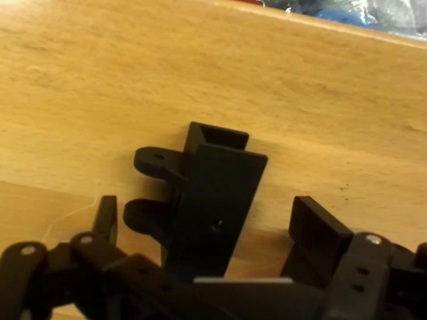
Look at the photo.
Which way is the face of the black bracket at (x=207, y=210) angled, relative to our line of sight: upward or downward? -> Downward
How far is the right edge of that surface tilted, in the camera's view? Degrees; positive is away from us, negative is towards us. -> 7
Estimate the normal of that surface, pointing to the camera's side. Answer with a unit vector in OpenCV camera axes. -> x=0.14, y=0.38, z=-0.91
